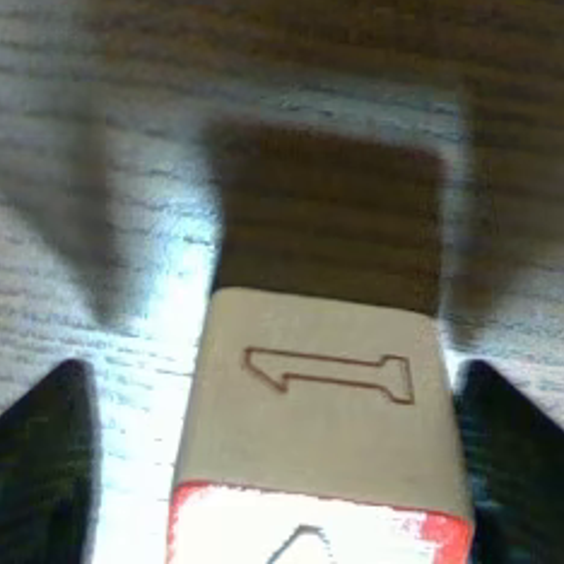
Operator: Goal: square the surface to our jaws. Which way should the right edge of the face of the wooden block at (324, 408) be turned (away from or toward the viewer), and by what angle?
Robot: Turn it toward the viewer by 6 degrees.
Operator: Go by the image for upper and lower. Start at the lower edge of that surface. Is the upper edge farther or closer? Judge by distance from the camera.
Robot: Farther.
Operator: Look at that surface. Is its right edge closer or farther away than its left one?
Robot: Farther away.
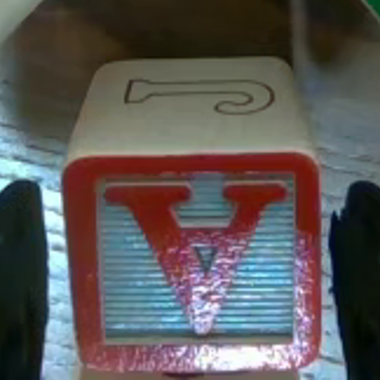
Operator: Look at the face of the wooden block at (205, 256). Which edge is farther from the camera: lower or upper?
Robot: Lower.
